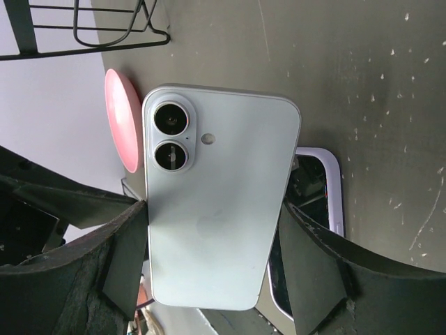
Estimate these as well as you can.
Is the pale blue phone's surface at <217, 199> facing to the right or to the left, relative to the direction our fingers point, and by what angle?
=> 1° left.
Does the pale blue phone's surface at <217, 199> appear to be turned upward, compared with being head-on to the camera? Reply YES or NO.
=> NO
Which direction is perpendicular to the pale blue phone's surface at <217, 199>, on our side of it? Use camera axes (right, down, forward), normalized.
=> [-0.01, 0.47, -0.88]
